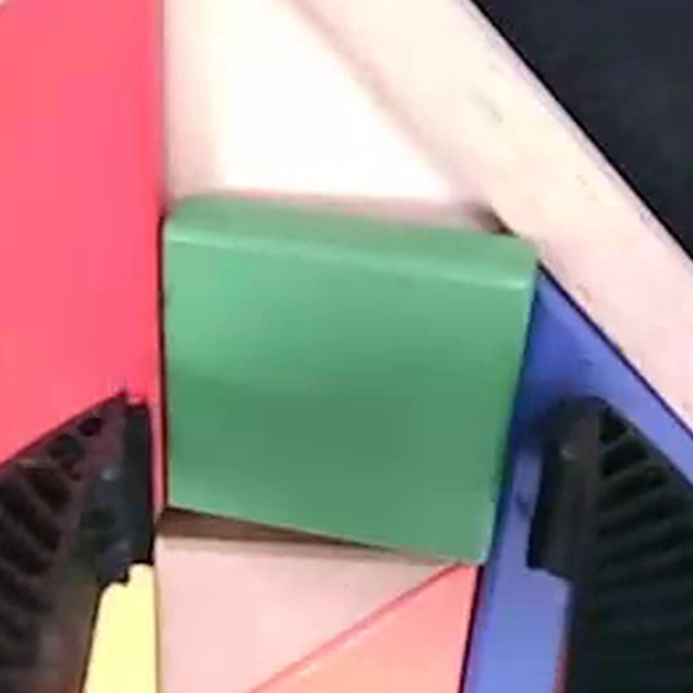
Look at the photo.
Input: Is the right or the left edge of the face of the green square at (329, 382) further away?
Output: Left
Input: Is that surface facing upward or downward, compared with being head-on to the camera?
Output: Down
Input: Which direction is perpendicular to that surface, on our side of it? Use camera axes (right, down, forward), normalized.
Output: (-0.13, 0.52, -0.84)
